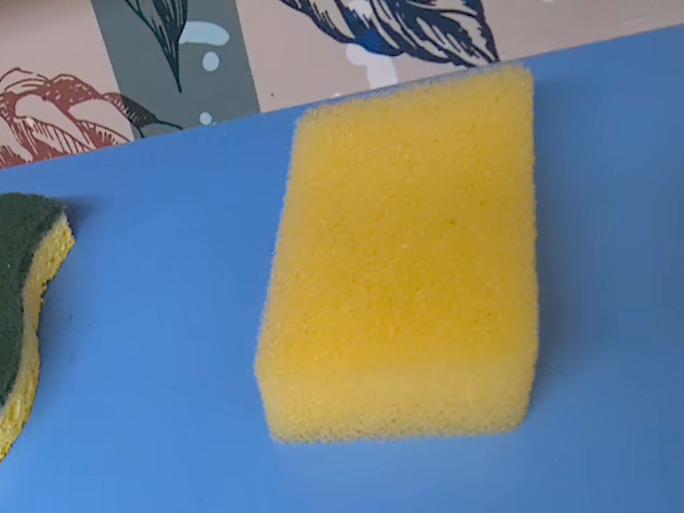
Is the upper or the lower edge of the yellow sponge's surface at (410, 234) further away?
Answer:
Upper.
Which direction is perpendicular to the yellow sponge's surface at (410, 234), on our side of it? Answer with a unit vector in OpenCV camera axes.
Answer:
(-0.14, -0.75, -0.65)
